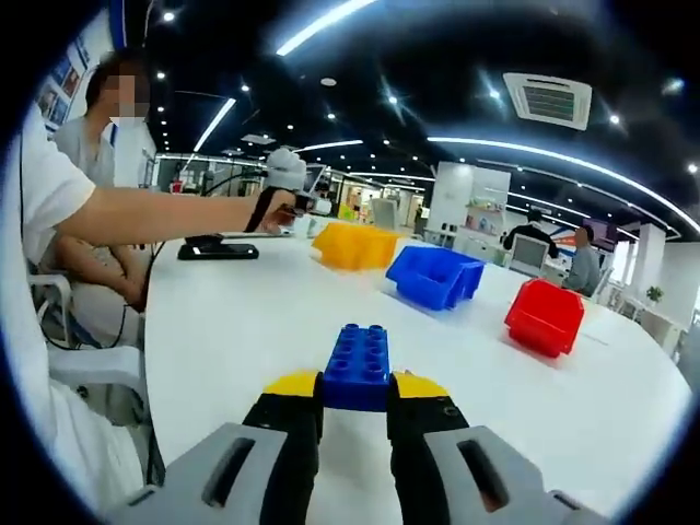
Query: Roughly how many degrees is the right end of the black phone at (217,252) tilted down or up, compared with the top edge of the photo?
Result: 2° up
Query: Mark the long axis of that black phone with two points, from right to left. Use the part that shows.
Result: (258,251) and (177,253)
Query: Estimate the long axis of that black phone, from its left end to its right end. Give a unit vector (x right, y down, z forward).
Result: x=0.78, y=-0.04, z=0.63
